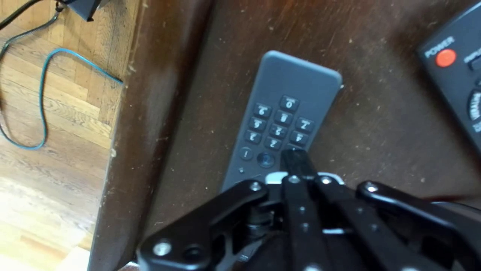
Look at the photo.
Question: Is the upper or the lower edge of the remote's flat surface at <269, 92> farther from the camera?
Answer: the lower edge

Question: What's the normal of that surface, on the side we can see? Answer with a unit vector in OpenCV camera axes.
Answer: [-0.15, 0.49, -0.86]

